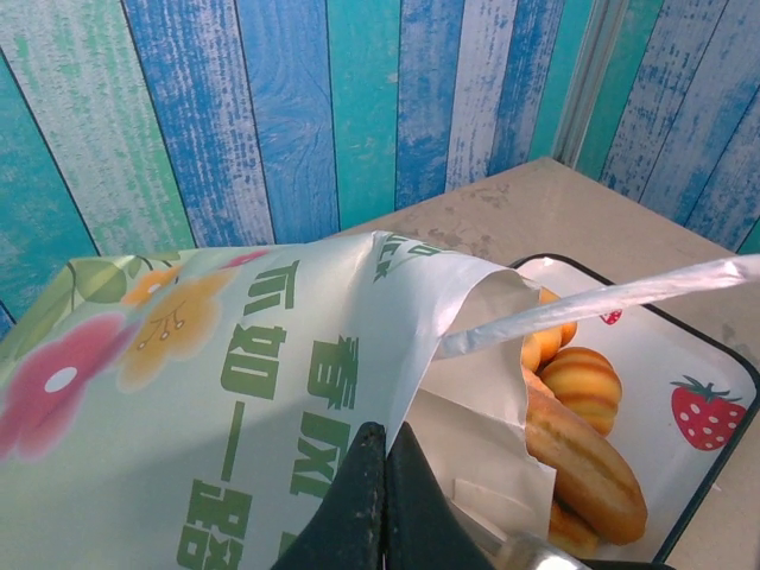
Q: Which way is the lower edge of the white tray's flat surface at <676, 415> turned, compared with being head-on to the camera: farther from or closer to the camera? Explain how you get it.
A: Normal (right, down, forward): (-0.01, -0.74, -0.67)
Result: closer
